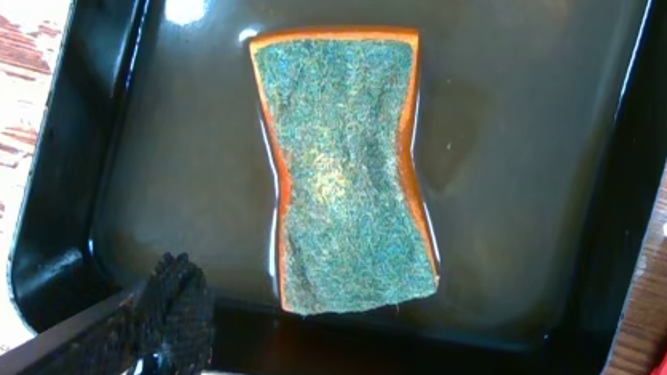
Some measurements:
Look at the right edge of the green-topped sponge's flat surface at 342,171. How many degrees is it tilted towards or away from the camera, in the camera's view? Towards by 2°
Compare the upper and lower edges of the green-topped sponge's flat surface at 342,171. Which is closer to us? Upper
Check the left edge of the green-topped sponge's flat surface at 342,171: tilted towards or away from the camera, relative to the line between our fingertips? Towards
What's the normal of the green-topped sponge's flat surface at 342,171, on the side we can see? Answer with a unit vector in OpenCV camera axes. (-0.05, 0.33, -0.94)
